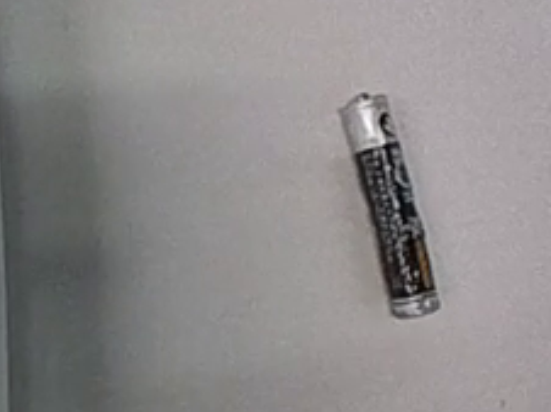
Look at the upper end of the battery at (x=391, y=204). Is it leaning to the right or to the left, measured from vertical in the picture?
to the left
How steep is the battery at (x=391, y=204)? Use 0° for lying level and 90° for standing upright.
1 deg
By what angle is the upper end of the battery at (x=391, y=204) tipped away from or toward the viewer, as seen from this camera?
0 deg
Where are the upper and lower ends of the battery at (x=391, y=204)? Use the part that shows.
(x=358, y=94) and (x=417, y=316)
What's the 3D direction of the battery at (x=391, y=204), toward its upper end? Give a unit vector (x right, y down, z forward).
x=-0.27, y=-0.96, z=0.04
